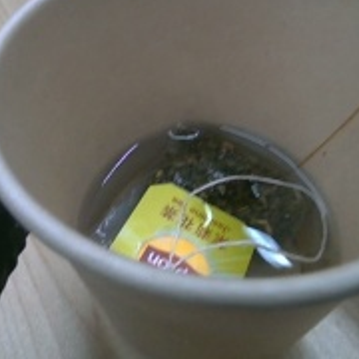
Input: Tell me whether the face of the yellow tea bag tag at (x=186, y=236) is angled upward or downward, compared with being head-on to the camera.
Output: up
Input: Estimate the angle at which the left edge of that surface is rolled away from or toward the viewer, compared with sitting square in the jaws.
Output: 6° away
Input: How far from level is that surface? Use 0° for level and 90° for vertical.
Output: 9°
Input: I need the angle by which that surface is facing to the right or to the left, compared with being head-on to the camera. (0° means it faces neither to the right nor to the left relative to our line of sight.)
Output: 1° left
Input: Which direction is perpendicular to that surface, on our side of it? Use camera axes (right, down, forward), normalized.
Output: [-0.03, -0.45, -0.89]
